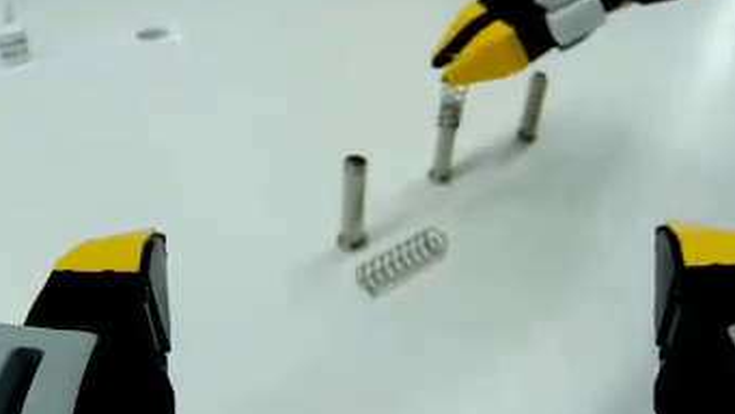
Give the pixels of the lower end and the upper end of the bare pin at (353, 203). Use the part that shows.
(352, 251) and (355, 154)
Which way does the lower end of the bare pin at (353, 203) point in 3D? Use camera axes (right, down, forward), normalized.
(-0.05, 0.74, 0.67)
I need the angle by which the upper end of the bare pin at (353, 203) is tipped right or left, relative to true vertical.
0°
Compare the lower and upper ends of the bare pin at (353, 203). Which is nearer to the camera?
the upper end
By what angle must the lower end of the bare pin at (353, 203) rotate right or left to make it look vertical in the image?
turn it right by 2°
